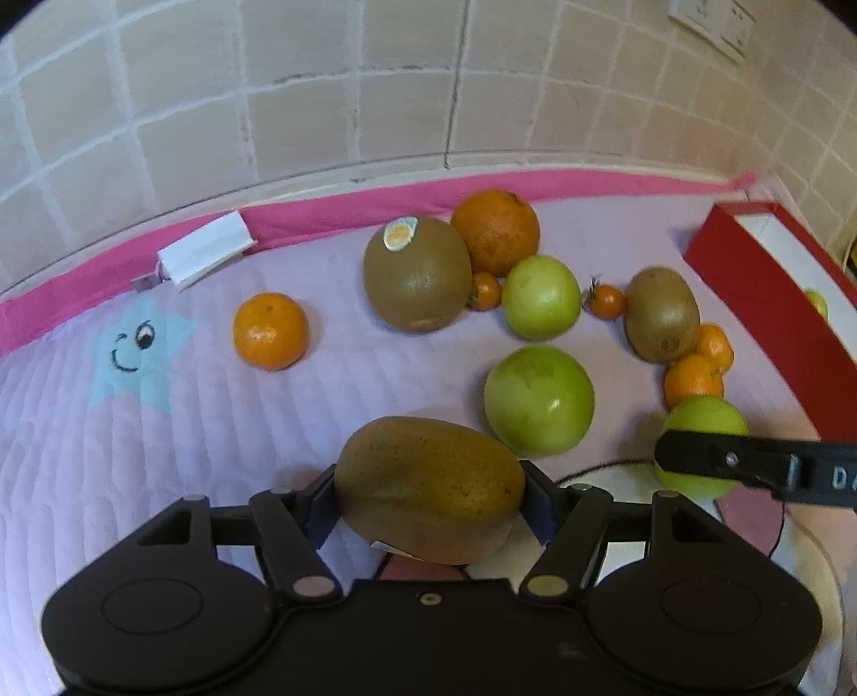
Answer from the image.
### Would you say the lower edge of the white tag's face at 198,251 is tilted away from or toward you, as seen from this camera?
toward me

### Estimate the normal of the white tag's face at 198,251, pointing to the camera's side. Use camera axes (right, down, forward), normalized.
(0.34, -0.28, -0.90)

